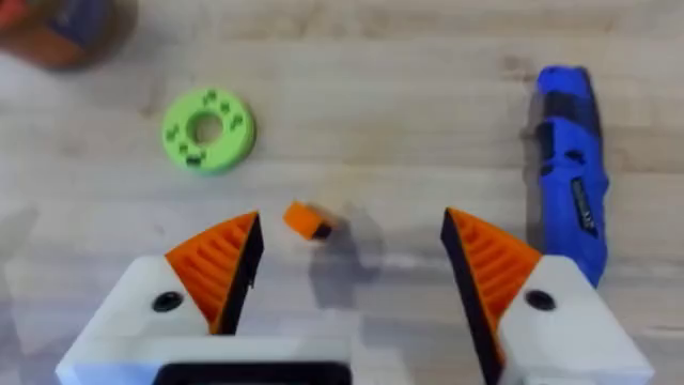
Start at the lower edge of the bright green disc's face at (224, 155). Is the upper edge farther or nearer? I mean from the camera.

Farther

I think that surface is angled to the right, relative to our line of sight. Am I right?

No

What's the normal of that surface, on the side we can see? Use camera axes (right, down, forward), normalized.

(-0.09, -0.16, -0.98)

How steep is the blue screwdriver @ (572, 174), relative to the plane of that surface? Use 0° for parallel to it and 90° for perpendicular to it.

4°

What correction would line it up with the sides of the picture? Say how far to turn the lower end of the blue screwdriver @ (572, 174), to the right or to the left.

Turn it 4° left

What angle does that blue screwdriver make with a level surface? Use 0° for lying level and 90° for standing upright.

4°

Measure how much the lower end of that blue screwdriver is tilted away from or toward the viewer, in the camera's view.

16° toward

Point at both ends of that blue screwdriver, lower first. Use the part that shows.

(579, 285) and (565, 63)

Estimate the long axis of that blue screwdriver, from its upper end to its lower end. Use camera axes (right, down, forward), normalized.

(-0.08, 0.97, -0.21)

